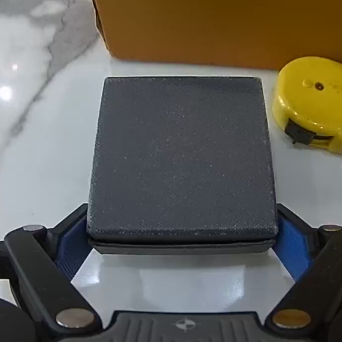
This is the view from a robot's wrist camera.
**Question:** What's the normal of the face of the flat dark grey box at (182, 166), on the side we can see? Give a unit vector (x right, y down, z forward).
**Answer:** x=-0.06, y=-0.39, z=-0.92

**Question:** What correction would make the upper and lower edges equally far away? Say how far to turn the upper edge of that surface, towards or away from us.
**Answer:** turn it towards us by 24 degrees

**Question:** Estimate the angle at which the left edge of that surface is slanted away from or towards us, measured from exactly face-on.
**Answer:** away from us by 2 degrees

